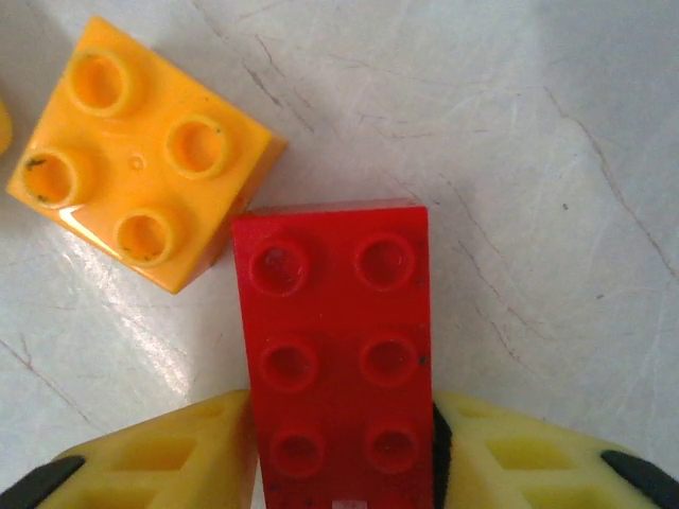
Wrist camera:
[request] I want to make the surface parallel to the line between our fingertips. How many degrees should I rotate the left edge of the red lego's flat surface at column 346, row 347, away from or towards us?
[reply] Turn it away from us by 1°
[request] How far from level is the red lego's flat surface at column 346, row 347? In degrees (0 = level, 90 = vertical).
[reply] 0°
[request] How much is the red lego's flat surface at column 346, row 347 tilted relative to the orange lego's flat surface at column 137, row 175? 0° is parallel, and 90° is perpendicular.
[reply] 2°
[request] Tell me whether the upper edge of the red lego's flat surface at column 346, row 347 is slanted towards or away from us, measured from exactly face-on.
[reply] Towards us
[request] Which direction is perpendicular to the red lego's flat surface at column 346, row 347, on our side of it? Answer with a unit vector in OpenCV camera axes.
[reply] [0.01, 0.20, -0.98]
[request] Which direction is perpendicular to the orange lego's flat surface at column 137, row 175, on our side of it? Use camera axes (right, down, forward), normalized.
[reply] [-0.01, 0.18, -0.98]
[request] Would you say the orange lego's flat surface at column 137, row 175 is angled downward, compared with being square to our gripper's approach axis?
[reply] No
